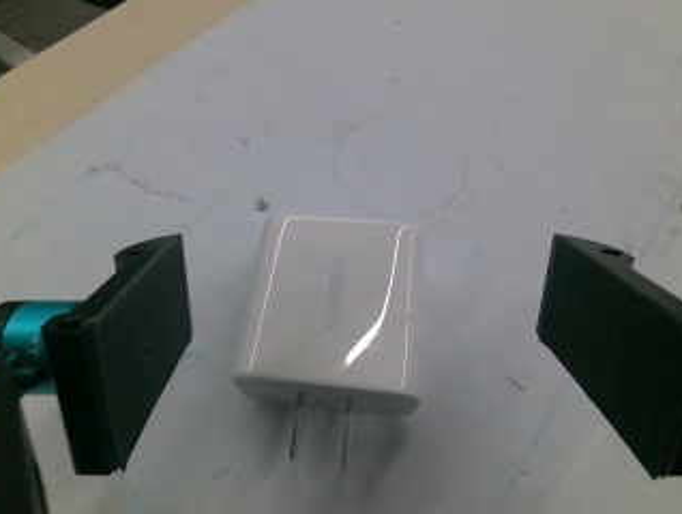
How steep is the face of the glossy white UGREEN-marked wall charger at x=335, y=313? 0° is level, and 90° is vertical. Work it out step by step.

Normal (right, down, forward): x=-0.01, y=-0.50, z=-0.86
Up: x=0.01, y=-0.49, z=-0.87
Result: 1°.

